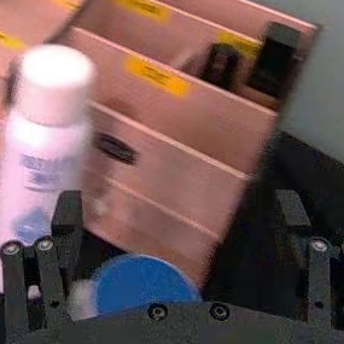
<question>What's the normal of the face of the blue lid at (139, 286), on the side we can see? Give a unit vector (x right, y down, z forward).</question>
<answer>(0.31, -0.70, -0.65)</answer>
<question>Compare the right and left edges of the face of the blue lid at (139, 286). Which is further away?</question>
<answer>the right edge</answer>
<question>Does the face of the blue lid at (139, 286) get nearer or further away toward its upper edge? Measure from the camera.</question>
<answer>further away</answer>
